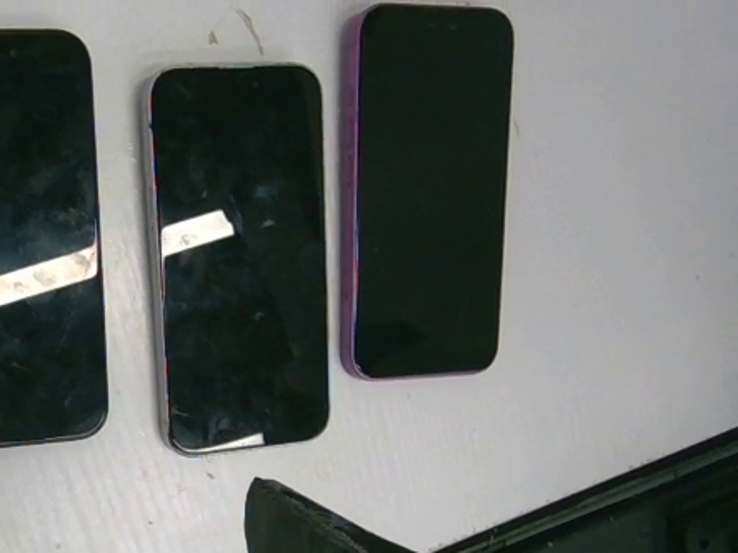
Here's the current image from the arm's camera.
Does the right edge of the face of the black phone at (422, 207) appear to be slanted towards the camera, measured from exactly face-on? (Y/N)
N
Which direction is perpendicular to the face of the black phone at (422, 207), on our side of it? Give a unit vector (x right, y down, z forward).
(0.57, -0.04, -0.82)
